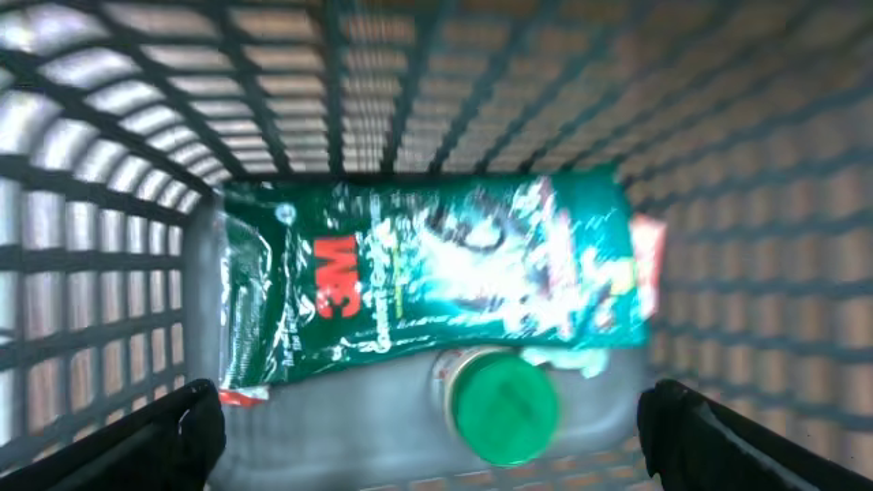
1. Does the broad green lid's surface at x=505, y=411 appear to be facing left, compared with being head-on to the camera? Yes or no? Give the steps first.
Normal (right, down, forward): x=0.11, y=-0.20, z=-0.97
Result: no
